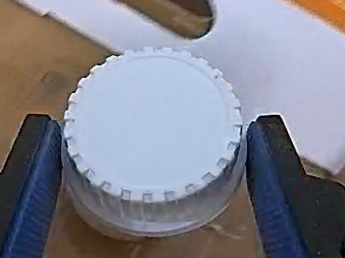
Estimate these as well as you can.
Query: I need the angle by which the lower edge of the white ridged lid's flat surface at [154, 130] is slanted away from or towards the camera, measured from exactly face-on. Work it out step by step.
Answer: Normal (right, down, forward): [0.05, -0.46, -0.89]
Result: 27° towards
